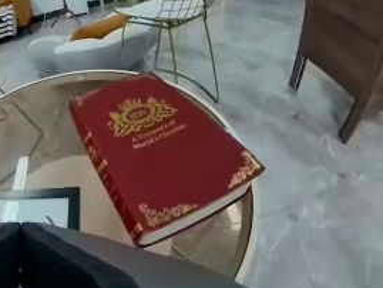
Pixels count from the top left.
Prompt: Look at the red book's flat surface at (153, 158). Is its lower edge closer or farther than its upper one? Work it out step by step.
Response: Normal (right, down, forward): (0.15, -0.69, -0.71)
Result: Closer.

